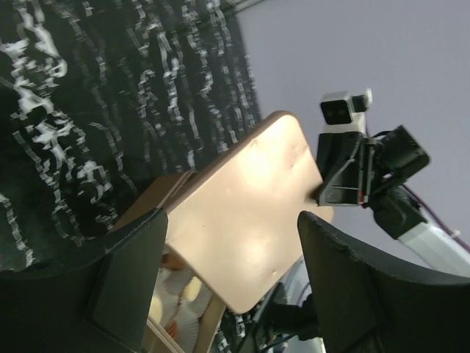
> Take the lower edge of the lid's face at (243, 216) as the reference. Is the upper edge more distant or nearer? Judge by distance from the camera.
Nearer
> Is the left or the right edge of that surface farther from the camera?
Right
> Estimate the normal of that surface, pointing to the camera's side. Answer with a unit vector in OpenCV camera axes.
[0.54, 0.27, -0.80]
